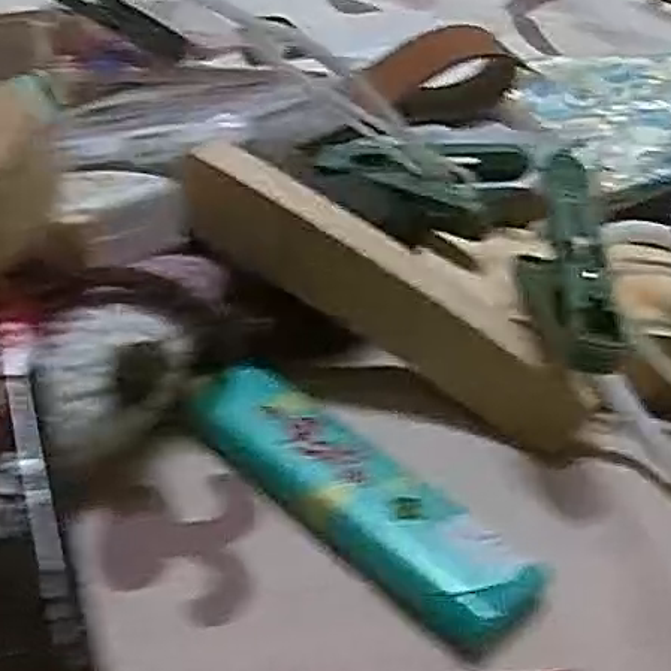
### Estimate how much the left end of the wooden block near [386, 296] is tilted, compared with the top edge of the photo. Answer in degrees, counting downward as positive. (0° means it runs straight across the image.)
-33

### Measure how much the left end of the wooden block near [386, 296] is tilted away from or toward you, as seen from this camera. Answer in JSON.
{"direction": "none", "degrees": 0}

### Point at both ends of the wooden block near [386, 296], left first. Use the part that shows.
[180, 172] and [585, 432]

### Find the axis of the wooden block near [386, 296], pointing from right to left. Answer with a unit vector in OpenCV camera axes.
(-0.84, -0.54, 0.02)

